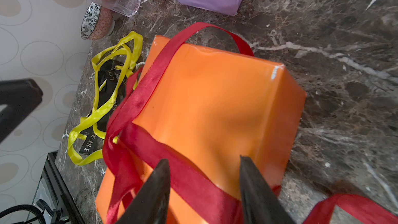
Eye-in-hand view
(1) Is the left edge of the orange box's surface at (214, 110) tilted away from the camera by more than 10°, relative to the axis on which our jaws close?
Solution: Yes.
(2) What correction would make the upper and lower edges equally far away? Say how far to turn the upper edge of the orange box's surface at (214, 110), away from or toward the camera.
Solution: Turn it 5° toward the camera.
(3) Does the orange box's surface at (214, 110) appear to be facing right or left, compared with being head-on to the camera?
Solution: Left.
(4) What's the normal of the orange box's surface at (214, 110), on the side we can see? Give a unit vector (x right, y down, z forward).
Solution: (-0.59, -0.07, -0.80)
